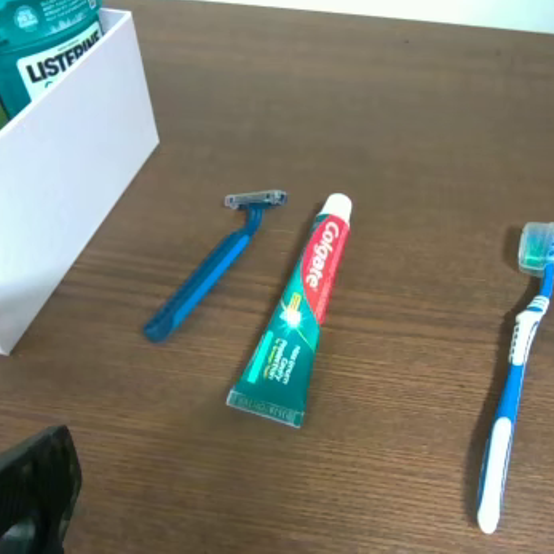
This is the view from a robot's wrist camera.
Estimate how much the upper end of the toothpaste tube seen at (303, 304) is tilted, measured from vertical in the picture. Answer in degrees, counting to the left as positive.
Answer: -21
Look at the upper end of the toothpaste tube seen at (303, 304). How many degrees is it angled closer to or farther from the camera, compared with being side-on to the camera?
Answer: Farther from the camera by 34°
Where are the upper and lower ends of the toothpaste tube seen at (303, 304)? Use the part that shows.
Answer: (344, 195) and (261, 417)
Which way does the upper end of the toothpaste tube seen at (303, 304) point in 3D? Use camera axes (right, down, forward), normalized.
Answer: x=0.33, y=-0.76, z=0.56
